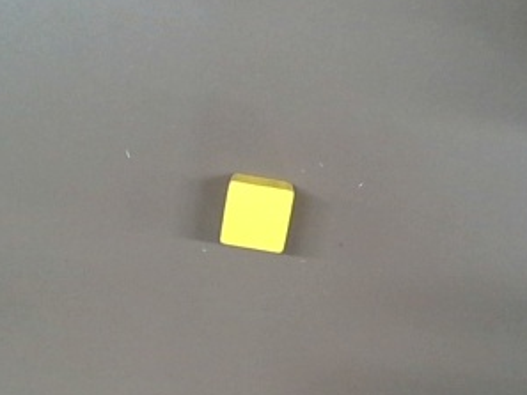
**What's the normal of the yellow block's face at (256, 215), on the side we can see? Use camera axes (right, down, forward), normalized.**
(-0.02, 0.17, -0.99)

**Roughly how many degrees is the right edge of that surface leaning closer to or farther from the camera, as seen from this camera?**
closer by 2°

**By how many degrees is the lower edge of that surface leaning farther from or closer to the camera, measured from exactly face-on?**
farther by 11°

